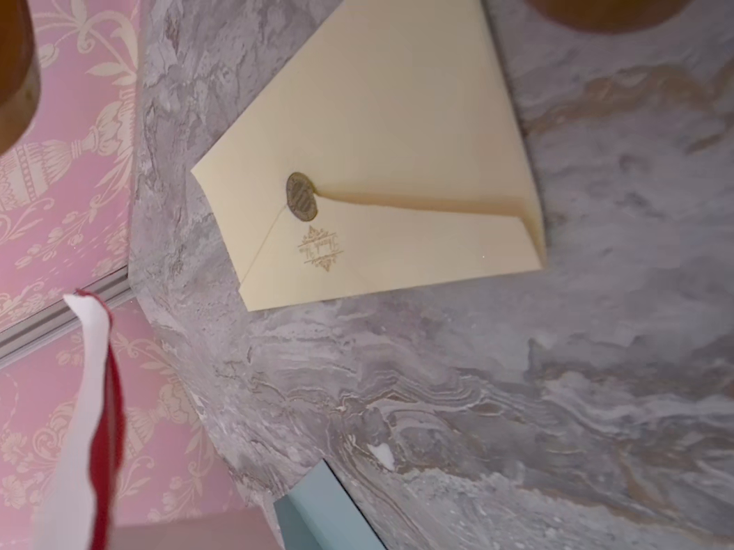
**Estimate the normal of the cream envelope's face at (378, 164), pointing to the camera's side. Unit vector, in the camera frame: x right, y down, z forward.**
(-0.74, 0.36, -0.57)

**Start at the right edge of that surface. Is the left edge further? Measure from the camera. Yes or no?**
yes

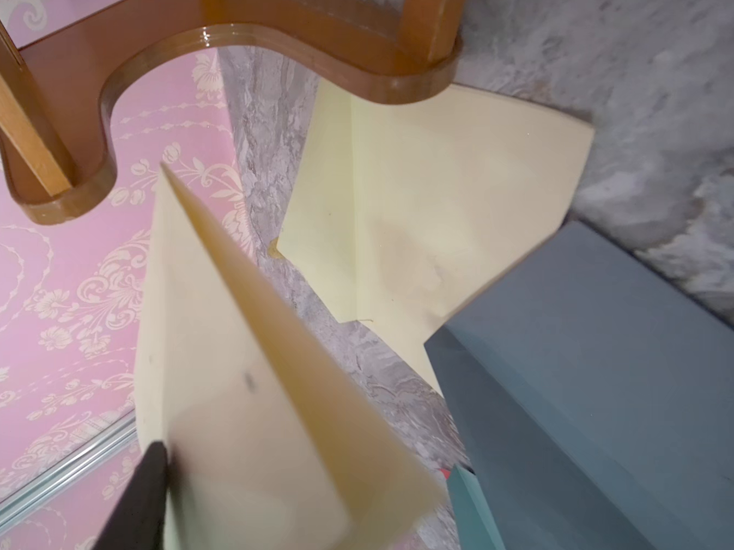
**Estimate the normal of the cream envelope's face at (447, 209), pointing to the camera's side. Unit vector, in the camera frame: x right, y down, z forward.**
(-0.72, 0.53, -0.45)

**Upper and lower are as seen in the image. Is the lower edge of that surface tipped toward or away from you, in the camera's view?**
away

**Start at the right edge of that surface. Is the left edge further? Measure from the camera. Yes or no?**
yes

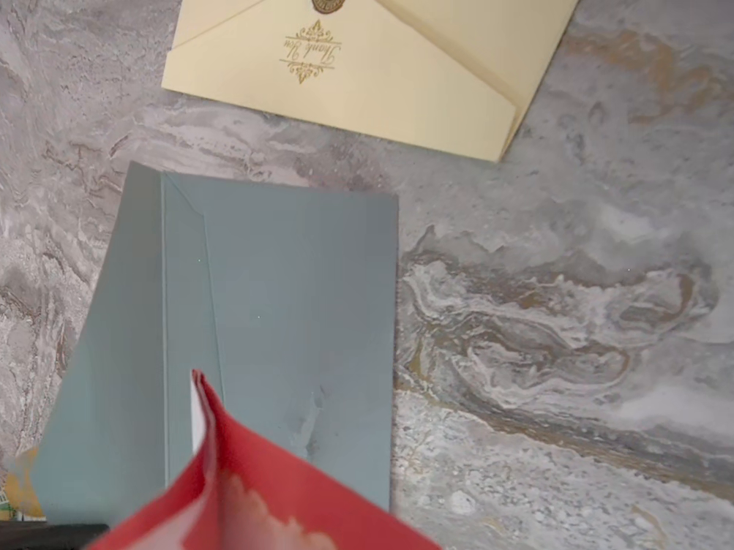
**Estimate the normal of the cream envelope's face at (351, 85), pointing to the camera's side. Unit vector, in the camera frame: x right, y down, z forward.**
(-0.46, -0.08, -0.89)

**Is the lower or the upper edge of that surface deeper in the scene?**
upper

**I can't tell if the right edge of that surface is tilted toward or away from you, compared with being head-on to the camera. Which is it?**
toward

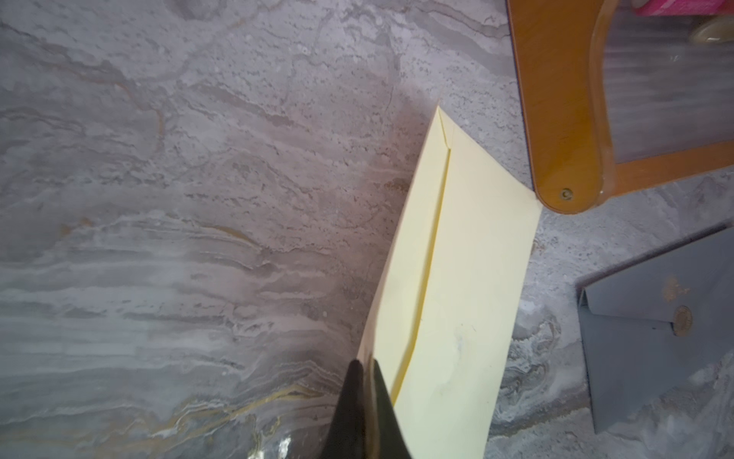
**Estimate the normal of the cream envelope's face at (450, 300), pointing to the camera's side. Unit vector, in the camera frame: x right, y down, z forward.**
(0.33, 0.02, -0.94)

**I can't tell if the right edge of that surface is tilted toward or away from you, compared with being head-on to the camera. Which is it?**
away

